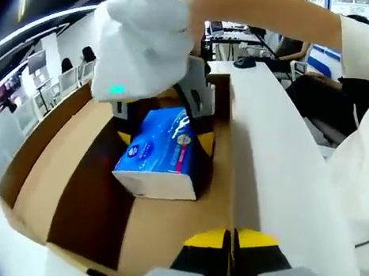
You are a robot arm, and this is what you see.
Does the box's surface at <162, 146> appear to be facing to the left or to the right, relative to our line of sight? To the left
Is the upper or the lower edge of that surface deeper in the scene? The upper edge
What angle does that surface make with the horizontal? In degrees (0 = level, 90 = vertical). 2 degrees
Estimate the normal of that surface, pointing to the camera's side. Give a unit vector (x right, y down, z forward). [-0.19, -0.75, -0.63]
